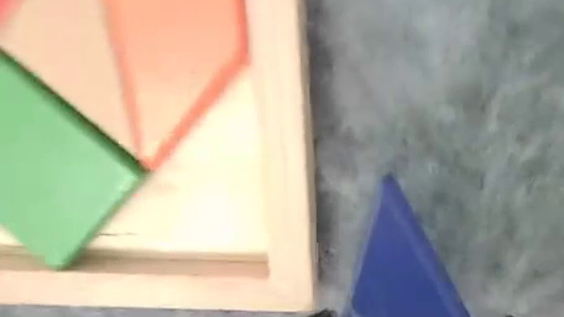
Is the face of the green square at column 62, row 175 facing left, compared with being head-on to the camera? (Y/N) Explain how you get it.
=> Normal (right, down, forward): [-0.20, 0.30, -0.93]
Result: Y
